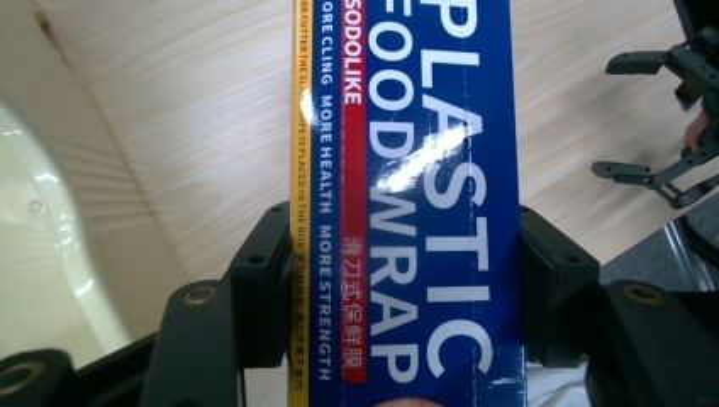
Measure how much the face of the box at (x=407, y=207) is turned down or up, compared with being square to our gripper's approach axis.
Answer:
Up by 24 deg
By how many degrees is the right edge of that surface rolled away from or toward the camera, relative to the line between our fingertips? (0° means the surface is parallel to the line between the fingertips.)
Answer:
Away by 3 deg
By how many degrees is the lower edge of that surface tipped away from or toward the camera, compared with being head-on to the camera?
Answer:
Toward by 6 deg
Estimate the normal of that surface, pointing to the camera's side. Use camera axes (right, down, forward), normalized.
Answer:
[0.05, -0.11, -0.99]
